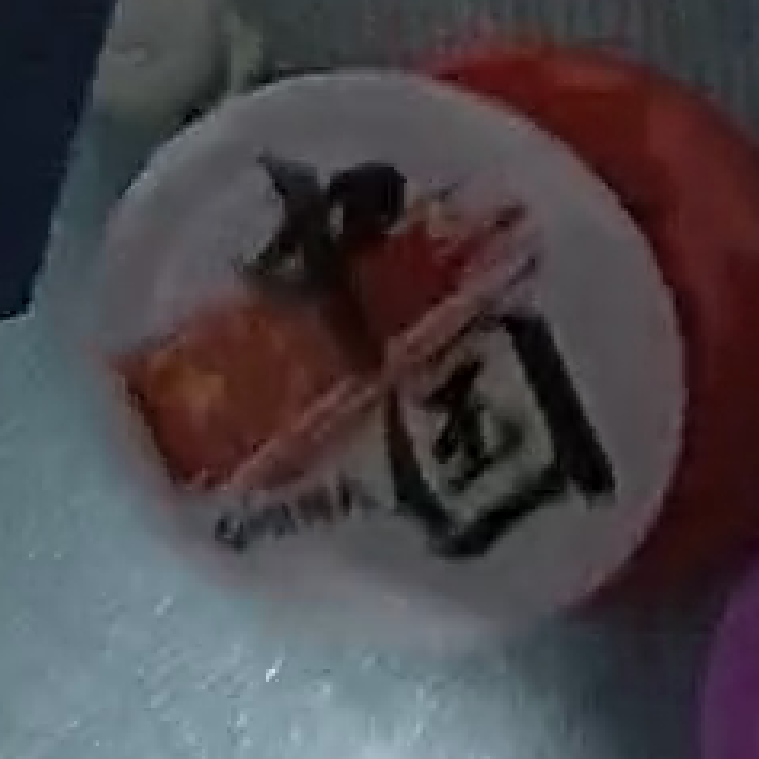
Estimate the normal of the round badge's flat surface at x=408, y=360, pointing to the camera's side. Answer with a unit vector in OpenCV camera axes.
[-0.38, 0.09, -0.92]
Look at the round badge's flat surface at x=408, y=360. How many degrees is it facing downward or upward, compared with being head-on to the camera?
Down by 5°
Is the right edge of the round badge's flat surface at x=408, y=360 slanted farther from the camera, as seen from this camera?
No
